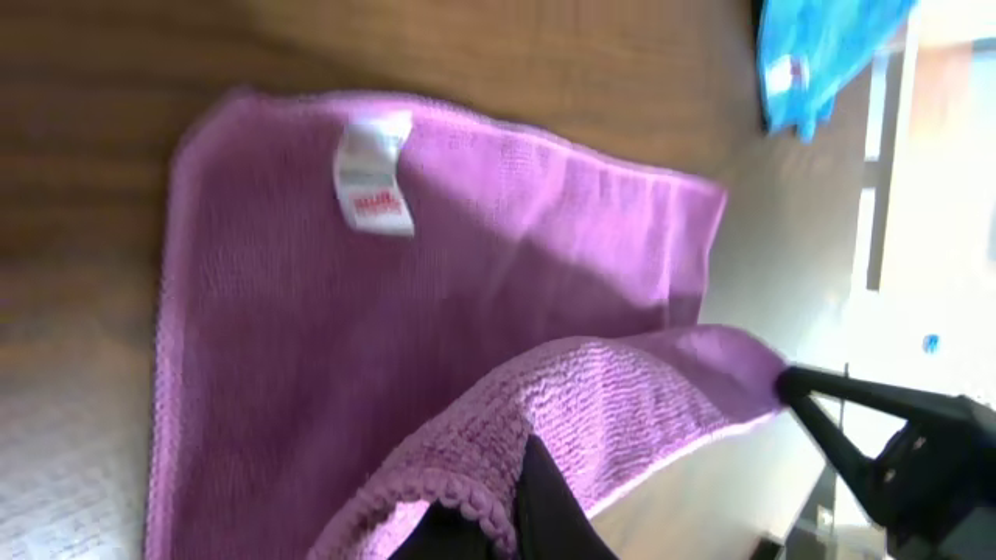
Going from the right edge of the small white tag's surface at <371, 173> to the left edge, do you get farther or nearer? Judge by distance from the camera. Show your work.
Normal (right, down, forward): x=0.71, y=0.14, z=-0.70
Result: nearer
